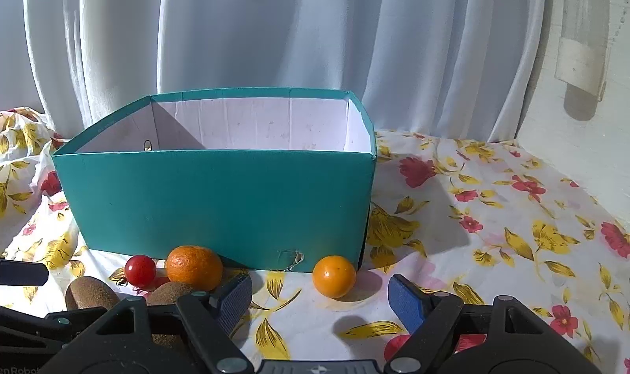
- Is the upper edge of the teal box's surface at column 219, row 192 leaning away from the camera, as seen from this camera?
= No.
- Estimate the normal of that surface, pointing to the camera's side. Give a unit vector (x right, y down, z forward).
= (-0.02, 0.51, -0.86)
